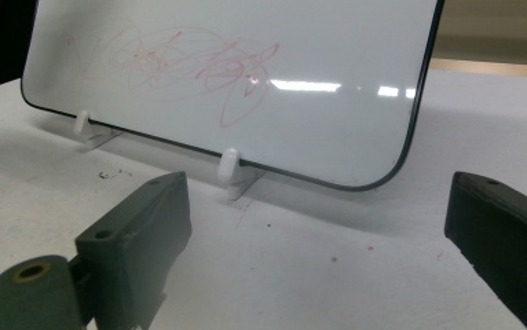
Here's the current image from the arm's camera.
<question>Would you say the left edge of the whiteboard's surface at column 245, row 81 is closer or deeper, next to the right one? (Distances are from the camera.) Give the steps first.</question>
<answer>Normal (right, down, forward): (-0.48, -0.07, -0.87)
Result: deeper</answer>
